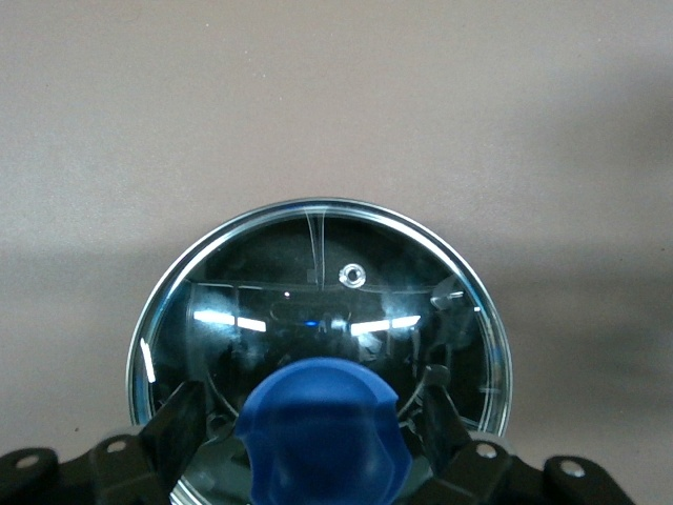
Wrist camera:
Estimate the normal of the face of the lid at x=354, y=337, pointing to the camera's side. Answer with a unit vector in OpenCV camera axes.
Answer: x=-0.07, y=0.09, z=-0.99
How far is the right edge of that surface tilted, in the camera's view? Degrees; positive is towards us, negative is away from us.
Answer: 2
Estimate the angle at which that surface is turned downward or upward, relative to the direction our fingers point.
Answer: Downward by 1°.
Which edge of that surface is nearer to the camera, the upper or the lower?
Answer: The upper edge.
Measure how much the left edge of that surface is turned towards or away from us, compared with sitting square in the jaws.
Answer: Away from us by 4°.
